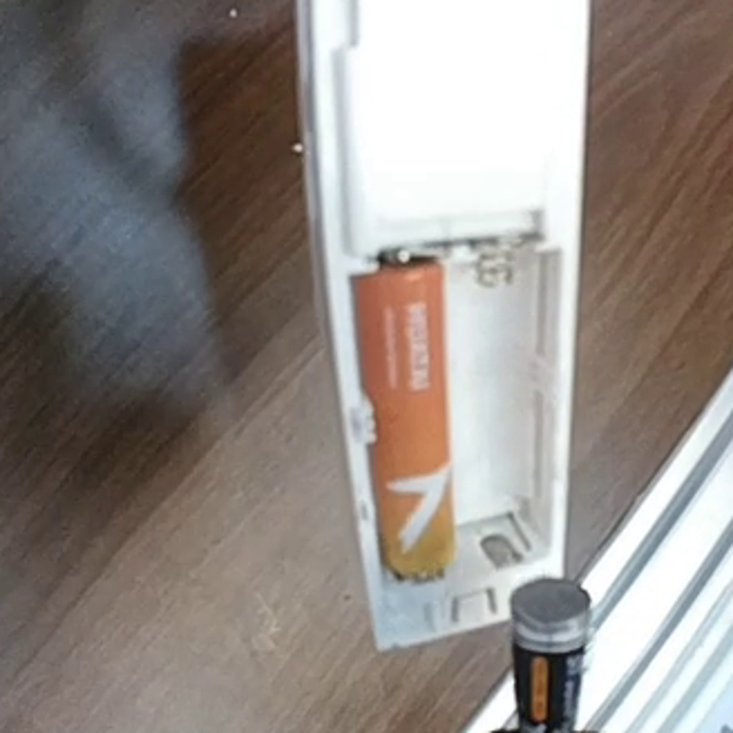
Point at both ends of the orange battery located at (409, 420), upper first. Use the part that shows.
(400, 263) and (421, 576)
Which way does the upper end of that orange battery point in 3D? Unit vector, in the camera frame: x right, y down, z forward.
[-0.08, -0.90, -0.43]
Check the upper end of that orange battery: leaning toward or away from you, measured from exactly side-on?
Toward.
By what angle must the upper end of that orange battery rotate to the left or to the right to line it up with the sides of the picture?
Turn it 4° right.
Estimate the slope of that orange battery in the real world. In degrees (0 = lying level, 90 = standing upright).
21°.
